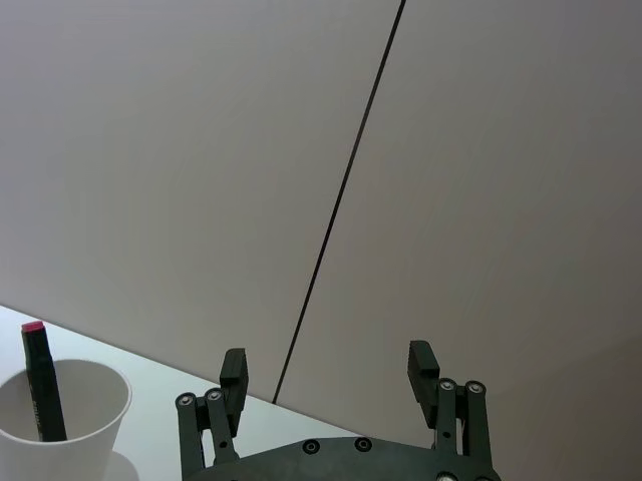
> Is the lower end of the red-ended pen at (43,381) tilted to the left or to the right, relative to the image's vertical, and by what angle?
11 degrees to the right
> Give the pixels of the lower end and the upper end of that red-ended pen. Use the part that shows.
(55,444) and (31,322)
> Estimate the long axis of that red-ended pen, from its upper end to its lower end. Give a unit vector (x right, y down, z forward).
(0.14, 0.99, 0.07)
